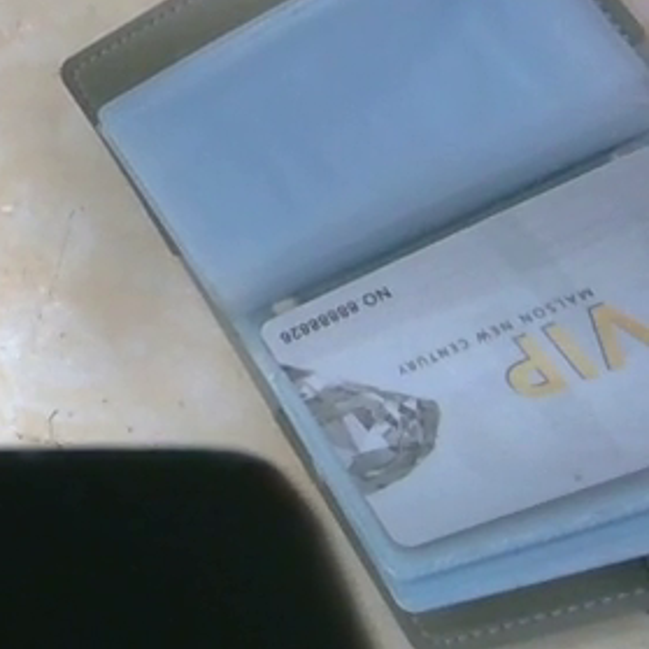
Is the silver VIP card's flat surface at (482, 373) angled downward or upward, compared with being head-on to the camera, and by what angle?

6° up

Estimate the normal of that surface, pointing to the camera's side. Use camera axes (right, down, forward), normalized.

x=-0.12, y=-0.13, z=-0.98

